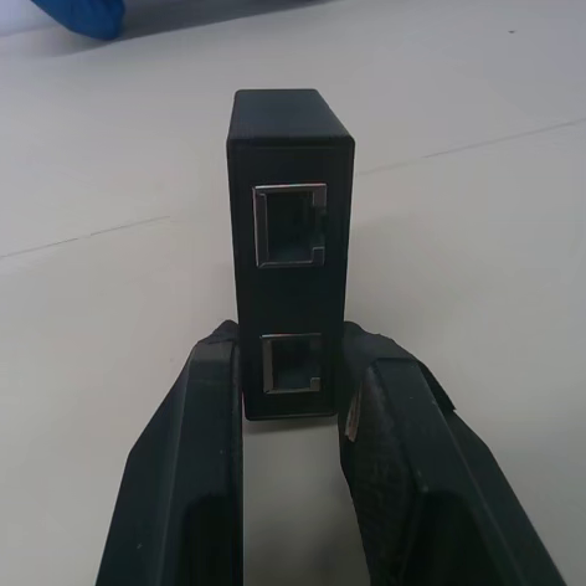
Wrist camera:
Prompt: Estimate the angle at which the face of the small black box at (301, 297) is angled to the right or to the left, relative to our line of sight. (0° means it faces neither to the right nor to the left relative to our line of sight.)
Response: right by 1°

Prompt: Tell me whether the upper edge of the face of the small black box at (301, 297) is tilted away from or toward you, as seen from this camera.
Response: toward

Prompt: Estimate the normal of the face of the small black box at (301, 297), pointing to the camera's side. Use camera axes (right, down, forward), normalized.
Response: (0.00, 0.36, -0.93)

